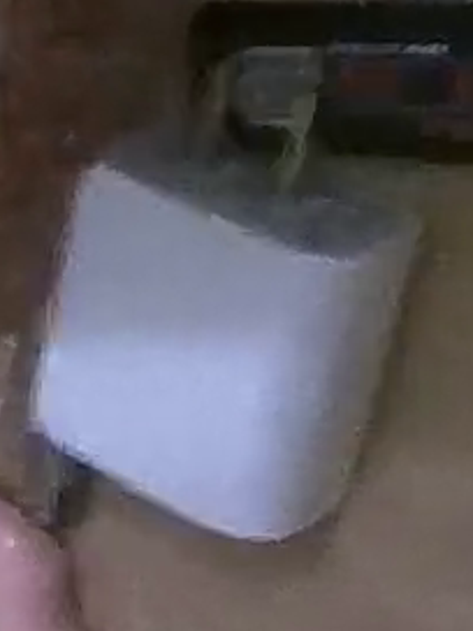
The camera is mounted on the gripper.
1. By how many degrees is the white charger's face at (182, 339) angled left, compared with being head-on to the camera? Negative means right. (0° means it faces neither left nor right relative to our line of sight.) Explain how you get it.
Normal (right, down, forward): x=-0.50, y=0.28, z=-0.82
Result: 34
